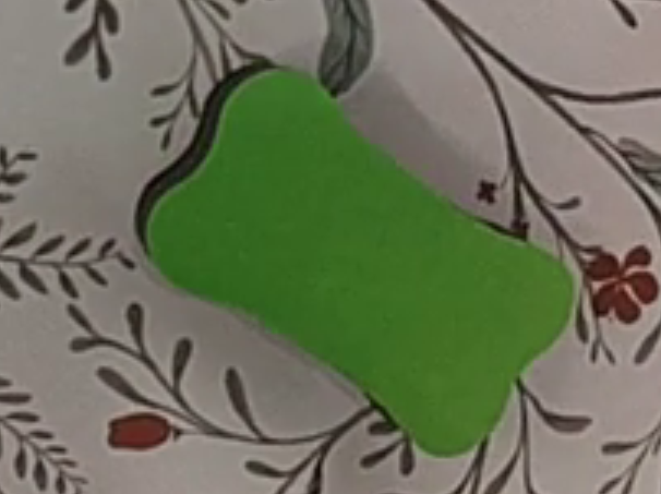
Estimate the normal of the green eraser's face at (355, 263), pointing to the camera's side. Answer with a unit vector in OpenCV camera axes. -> (0.23, 0.18, -0.96)
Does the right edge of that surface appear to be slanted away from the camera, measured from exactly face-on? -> Yes
